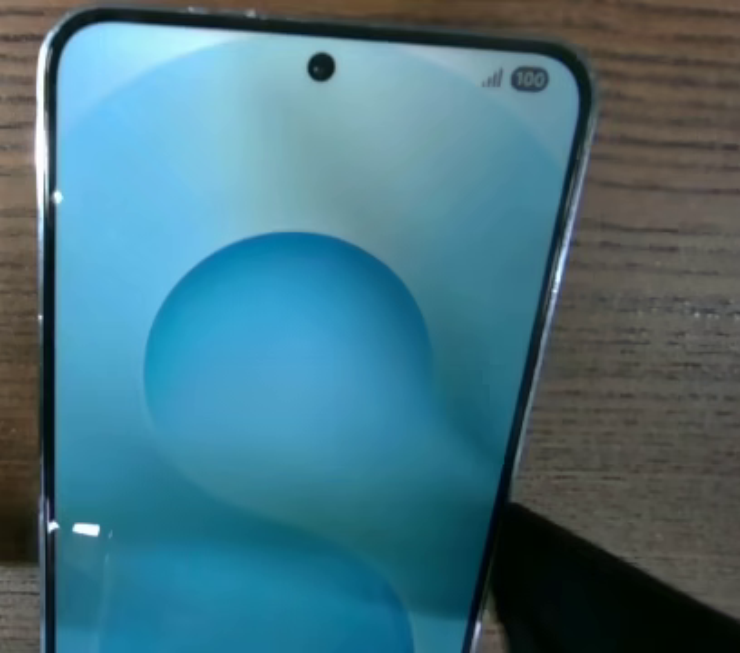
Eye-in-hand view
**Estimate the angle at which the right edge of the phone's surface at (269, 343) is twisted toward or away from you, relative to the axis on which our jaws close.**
0°

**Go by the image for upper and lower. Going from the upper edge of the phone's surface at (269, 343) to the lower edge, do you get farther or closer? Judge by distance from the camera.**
Farther

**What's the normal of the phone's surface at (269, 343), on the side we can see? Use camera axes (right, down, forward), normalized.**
x=0.25, y=0.23, z=-0.94

